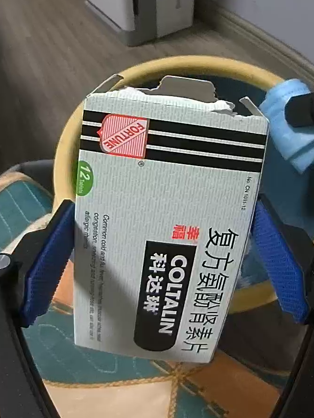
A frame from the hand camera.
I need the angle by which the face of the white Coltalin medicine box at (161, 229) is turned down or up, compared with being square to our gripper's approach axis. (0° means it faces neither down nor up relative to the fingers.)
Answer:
17 deg up.
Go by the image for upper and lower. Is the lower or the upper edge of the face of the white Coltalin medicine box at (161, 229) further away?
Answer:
The lower edge.
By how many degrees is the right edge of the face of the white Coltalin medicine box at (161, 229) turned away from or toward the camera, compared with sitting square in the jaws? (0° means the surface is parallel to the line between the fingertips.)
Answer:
0 deg.
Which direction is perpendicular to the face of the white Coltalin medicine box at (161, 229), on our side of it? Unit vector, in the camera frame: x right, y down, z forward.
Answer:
(-0.03, 0.25, -0.97)
